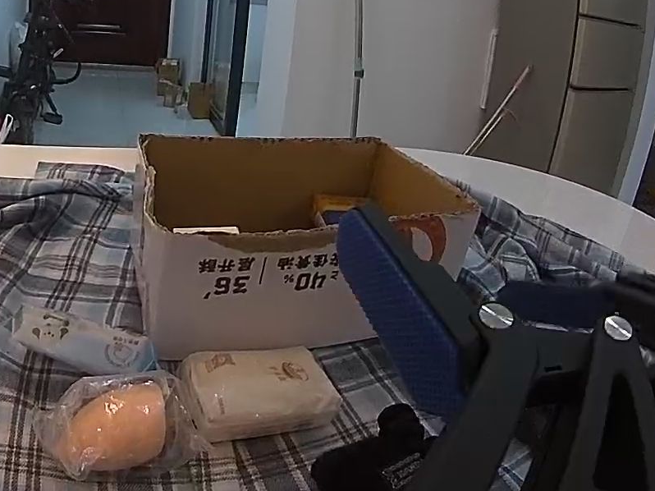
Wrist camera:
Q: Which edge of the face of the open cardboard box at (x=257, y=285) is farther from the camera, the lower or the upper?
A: The lower edge.
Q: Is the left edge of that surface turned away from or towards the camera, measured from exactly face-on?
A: Towards the camera.
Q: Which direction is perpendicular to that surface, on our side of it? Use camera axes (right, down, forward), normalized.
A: (0.41, 0.50, -0.76)
